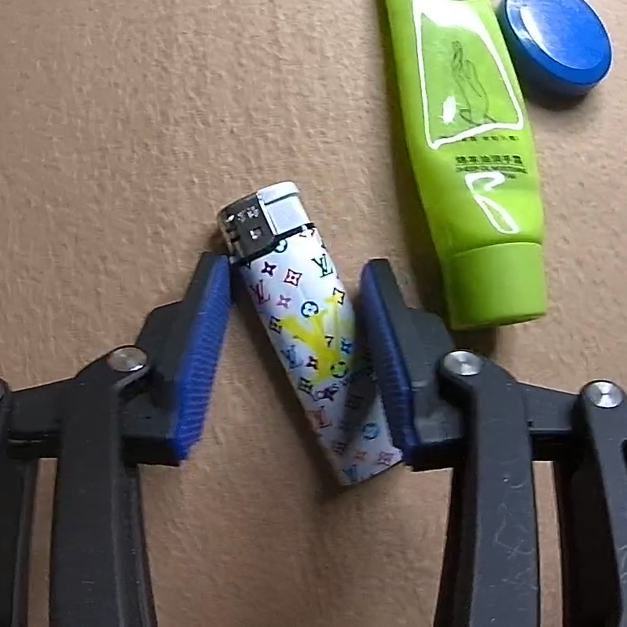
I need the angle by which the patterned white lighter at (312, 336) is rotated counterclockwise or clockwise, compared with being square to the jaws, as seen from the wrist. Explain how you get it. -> Ends: upper (256, 190); lower (371, 478)
Axis, lower to upper (right, down, forward): [-0.36, -0.93, -0.09]
Fingers: [-0.05, -0.59, 0.81]
Result: Counterclockwise by 24 deg.
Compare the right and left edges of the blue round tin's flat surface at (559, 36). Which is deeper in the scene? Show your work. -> Normal (right, down, forward): [0.11, -0.03, -0.99]
Result: The right edge.
